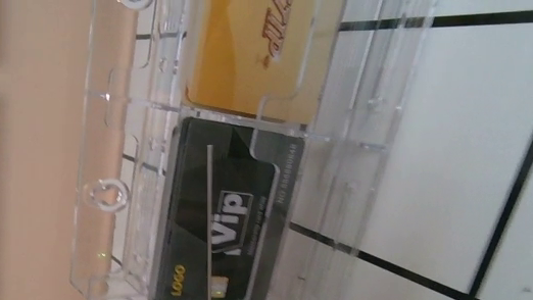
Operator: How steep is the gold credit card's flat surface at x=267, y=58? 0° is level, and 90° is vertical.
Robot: 64°
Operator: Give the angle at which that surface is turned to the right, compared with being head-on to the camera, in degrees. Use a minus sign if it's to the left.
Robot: 19
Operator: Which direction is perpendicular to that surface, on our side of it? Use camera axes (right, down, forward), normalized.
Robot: (0.33, 0.15, -0.93)
